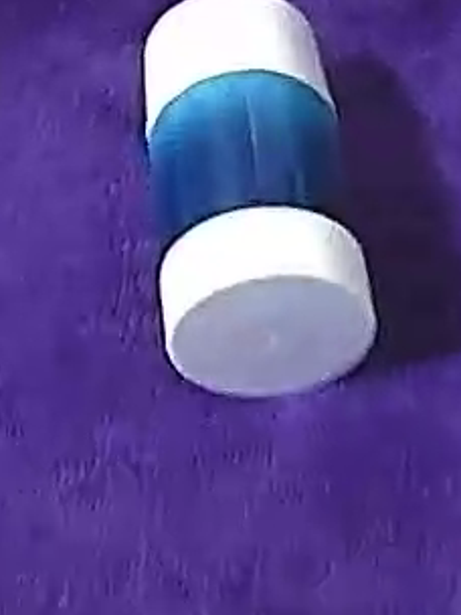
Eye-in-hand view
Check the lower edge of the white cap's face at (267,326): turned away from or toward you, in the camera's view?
away from me
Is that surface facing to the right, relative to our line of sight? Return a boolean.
true
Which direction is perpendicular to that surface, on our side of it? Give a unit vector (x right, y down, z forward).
[0.09, 0.78, -0.62]
